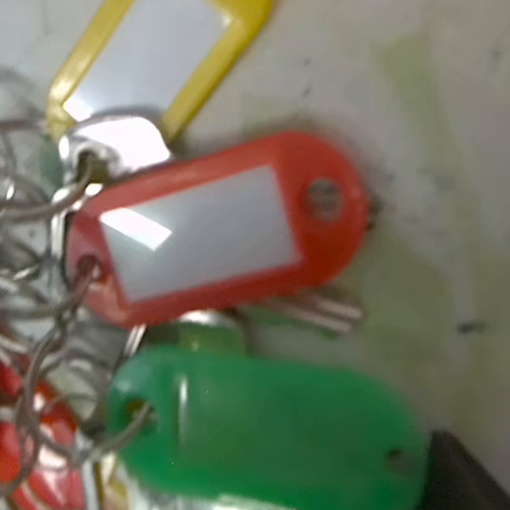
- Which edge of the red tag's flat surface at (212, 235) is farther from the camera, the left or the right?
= Left
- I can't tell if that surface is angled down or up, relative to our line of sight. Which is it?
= Down
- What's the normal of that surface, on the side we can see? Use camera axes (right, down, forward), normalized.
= [-0.19, 0.30, -0.93]
